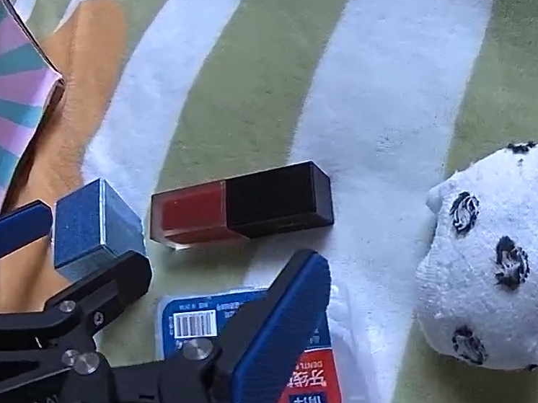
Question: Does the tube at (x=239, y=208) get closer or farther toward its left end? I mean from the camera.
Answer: farther

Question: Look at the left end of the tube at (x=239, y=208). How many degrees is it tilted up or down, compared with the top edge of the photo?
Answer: 11 deg down

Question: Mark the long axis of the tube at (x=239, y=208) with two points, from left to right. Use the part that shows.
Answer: (x=147, y=226) and (x=331, y=189)

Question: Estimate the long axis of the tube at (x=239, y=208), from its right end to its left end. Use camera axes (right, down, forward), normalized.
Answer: (-0.88, 0.19, 0.44)

